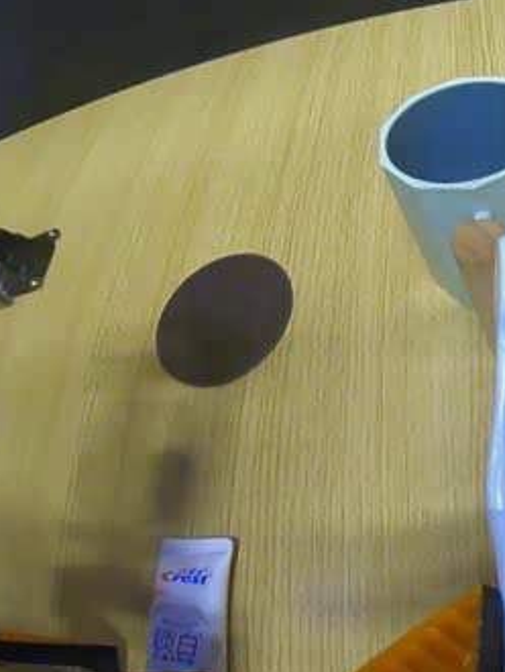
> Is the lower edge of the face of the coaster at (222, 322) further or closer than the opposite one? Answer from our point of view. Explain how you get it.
Normal (right, down, forward): x=-0.47, y=-0.47, z=-0.75
Result: Closer
